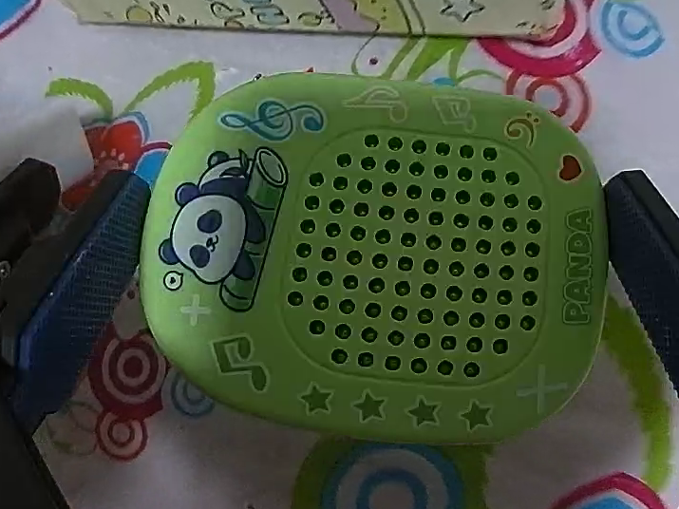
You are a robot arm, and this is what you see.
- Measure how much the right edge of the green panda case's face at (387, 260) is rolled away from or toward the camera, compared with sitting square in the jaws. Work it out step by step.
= Normal (right, down, forward): x=-0.05, y=-0.19, z=-0.98
Line between the fingertips: x=1.00, y=0.01, z=-0.06
Result: 0°
